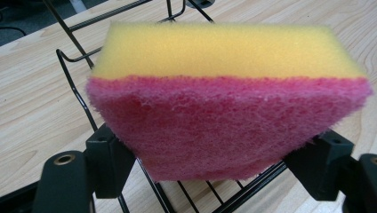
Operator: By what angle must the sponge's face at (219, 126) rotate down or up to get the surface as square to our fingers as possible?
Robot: turn it 42 degrees up
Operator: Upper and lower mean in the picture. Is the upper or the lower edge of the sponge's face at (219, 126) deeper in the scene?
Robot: the lower edge
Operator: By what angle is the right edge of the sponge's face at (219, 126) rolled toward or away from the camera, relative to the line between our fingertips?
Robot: 1 degree away from the camera
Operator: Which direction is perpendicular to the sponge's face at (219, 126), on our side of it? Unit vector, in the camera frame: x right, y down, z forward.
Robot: x=0.02, y=0.86, z=-0.51
